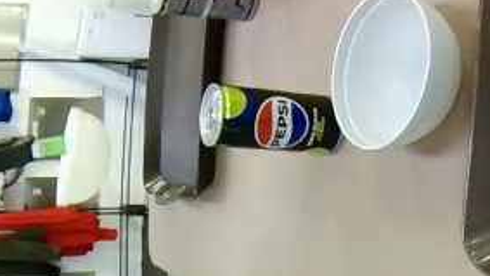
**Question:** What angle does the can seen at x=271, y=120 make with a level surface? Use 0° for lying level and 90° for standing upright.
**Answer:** 86°

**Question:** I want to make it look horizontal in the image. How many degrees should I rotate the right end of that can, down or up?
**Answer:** Turn it up by 8°

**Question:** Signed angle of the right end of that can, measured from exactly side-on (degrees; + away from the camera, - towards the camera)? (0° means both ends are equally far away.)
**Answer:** 24

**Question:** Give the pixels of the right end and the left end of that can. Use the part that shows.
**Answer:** x=342, y=131 and x=200, y=111

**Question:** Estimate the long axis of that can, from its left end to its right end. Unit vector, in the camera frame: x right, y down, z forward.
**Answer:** [0.92, 0.12, 0.36]

